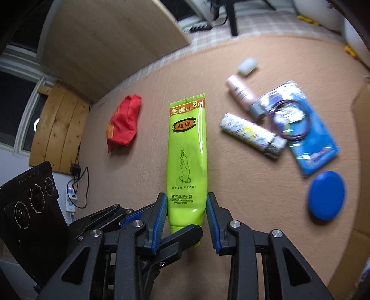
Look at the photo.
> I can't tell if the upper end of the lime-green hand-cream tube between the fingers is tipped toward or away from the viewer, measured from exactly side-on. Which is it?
Away from the viewer
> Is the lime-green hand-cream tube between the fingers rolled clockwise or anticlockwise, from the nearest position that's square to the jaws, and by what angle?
1 degree clockwise
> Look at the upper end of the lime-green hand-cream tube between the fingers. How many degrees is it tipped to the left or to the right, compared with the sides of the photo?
1 degree to the right
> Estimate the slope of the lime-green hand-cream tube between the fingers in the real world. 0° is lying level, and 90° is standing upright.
2 degrees
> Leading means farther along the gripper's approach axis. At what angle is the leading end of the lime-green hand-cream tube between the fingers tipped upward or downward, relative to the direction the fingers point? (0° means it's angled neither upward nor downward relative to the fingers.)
65 degrees upward
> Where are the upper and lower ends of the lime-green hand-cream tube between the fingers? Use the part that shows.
column 188, row 93 and column 185, row 234
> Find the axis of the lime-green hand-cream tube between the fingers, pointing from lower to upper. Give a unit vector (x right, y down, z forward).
(0.02, -0.97, 0.25)
